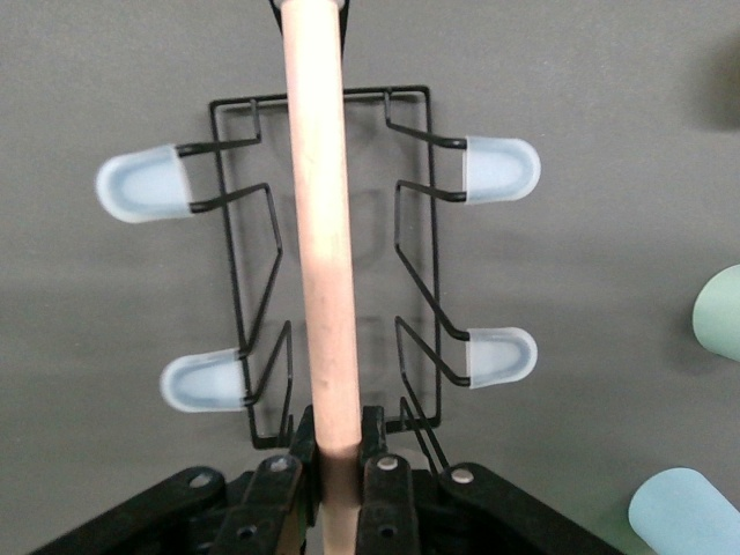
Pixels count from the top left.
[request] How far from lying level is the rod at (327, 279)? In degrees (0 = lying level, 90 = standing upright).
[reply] 1 degree
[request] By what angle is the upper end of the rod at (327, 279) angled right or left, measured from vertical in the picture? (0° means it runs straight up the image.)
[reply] left by 4 degrees
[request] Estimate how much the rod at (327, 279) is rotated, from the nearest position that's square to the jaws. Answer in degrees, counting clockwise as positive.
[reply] -1
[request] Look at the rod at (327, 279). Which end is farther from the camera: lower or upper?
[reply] the lower end
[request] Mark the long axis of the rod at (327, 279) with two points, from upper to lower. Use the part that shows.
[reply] (310, 0) and (345, 554)
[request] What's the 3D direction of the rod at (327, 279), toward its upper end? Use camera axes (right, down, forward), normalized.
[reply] [-0.04, -0.97, -0.22]
